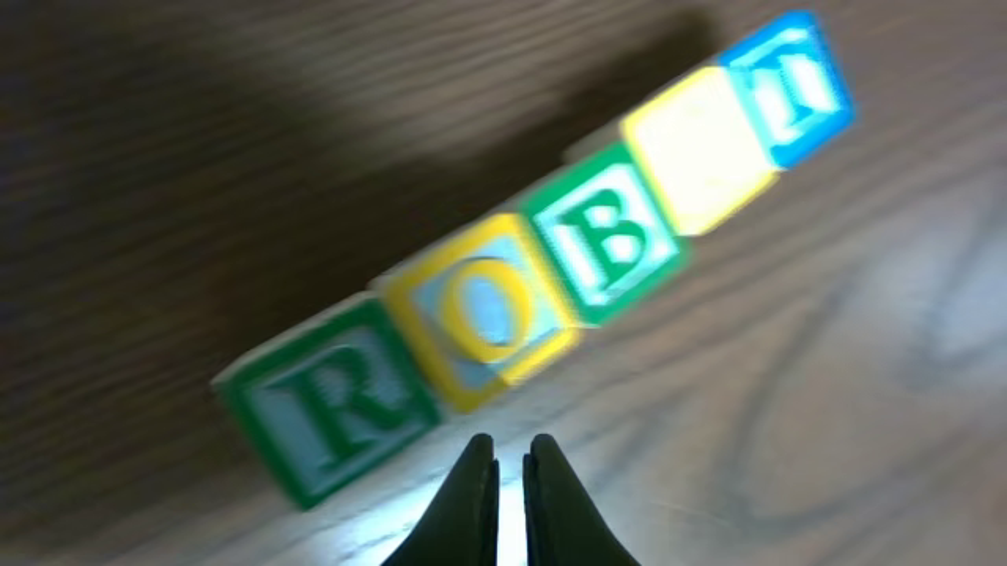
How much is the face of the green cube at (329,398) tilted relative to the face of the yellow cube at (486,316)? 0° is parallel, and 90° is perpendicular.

1°

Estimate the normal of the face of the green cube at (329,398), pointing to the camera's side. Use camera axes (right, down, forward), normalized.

[0.31, -0.02, -0.95]

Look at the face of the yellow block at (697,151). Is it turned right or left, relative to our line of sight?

right

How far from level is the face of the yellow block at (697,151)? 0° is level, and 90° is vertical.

1°

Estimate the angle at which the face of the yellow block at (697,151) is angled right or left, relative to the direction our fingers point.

20° right

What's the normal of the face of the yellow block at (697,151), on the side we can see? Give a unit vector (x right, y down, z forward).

[0.30, 0.00, -0.95]

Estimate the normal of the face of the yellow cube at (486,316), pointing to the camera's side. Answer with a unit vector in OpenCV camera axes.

[0.31, 0.00, -0.95]

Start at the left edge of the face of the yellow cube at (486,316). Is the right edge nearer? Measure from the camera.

no

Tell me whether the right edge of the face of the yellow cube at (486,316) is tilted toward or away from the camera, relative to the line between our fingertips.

away from the camera

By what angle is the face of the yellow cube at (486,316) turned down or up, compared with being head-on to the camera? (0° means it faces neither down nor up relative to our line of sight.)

4° down

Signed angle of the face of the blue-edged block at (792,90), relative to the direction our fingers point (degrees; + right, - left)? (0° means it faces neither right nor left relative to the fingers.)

20

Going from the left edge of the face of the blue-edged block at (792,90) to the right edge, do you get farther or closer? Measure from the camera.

farther

